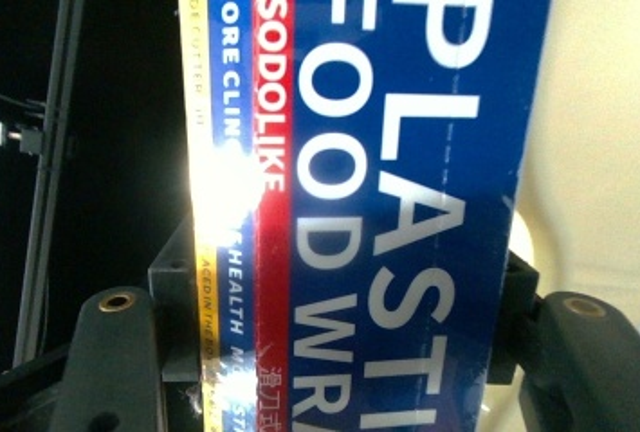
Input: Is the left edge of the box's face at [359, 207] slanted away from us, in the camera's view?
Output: no
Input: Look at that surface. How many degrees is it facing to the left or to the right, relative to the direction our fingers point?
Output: 1 deg right
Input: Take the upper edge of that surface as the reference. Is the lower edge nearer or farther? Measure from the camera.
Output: farther
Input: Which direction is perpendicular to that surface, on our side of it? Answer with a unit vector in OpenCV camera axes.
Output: x=0.11, y=0.27, z=-0.96
